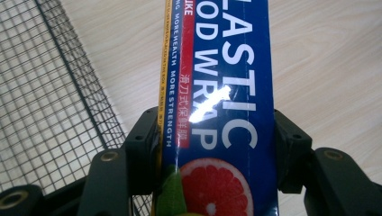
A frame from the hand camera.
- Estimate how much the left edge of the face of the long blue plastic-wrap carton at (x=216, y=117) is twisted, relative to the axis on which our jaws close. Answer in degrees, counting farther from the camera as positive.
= -3
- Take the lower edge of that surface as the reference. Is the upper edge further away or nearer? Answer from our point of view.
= Further away.
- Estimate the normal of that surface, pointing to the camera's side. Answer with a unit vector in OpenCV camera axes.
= x=0.05, y=-0.26, z=-0.97
